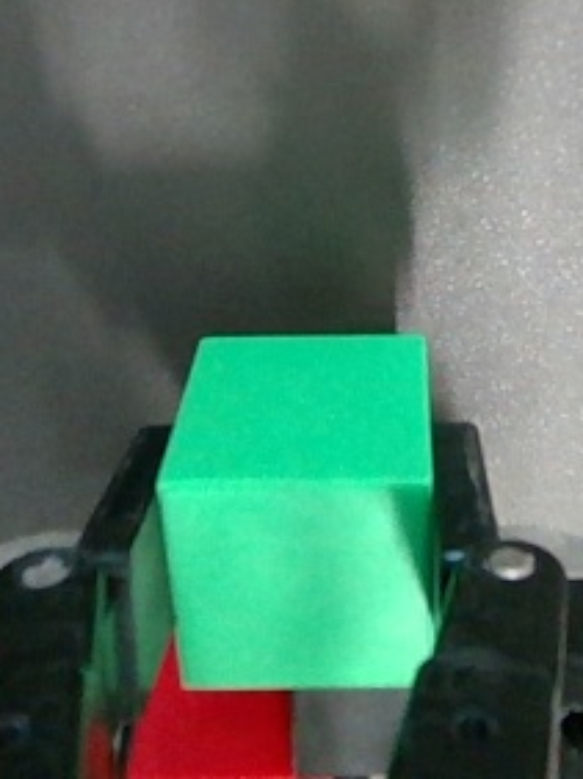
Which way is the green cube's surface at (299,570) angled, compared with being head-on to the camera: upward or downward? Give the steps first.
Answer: Normal (right, down, forward): (-0.07, 0.50, -0.86)
Result: down
